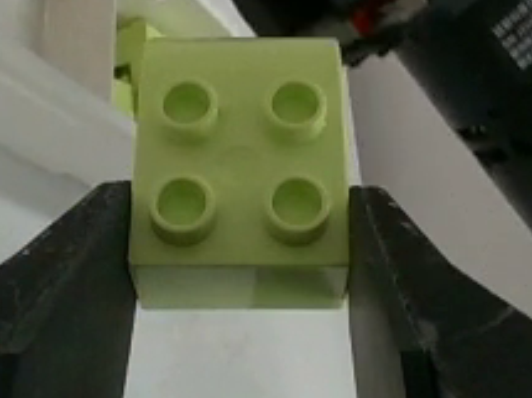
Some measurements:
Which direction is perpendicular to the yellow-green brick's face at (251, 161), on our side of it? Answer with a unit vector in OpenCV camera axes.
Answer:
(0.09, -0.28, -0.95)
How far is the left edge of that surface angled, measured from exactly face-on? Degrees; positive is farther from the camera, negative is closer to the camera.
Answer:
-4
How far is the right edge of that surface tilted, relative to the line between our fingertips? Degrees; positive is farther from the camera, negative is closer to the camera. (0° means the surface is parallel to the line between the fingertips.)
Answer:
7
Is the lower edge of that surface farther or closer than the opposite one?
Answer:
Closer
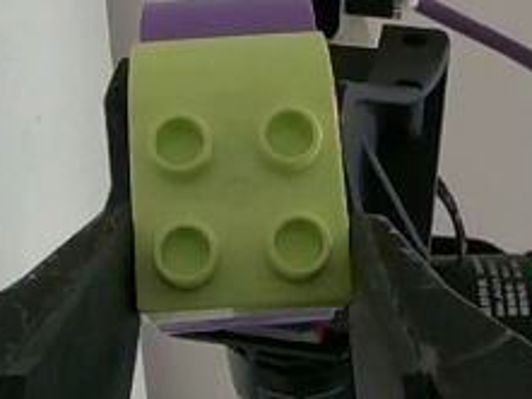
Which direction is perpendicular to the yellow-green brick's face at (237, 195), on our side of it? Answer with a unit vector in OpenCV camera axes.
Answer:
(0.08, -0.19, -0.98)
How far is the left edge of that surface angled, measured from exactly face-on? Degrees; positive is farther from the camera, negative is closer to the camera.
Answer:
-3
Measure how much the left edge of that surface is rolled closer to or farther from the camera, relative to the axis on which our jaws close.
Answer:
7 deg closer
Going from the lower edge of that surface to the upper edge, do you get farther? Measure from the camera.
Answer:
Yep
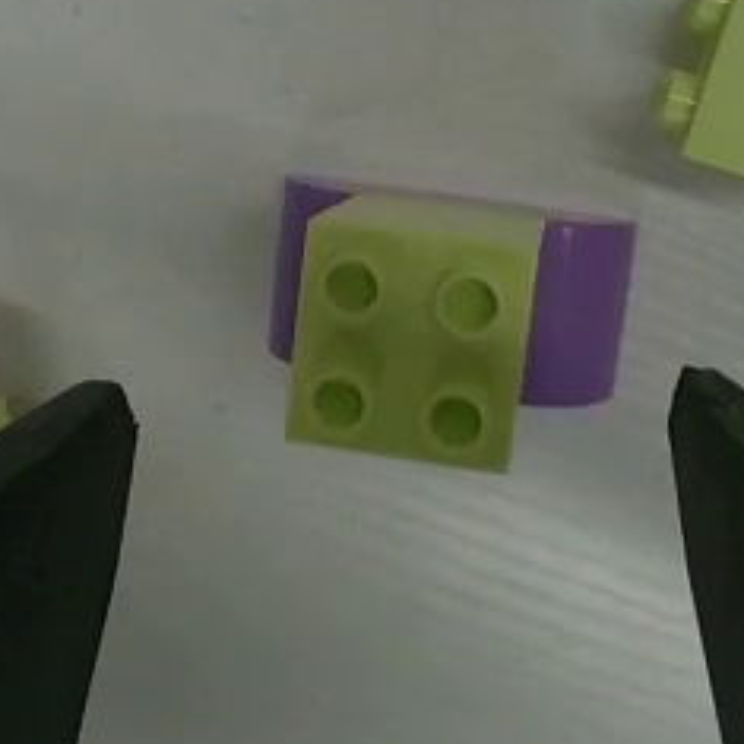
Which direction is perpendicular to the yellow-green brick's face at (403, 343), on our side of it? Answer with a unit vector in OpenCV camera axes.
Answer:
(-0.18, 0.23, -0.96)
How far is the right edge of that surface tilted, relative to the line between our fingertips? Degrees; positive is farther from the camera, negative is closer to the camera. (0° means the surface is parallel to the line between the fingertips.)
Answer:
-7
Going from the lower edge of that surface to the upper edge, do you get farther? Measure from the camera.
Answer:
Nope
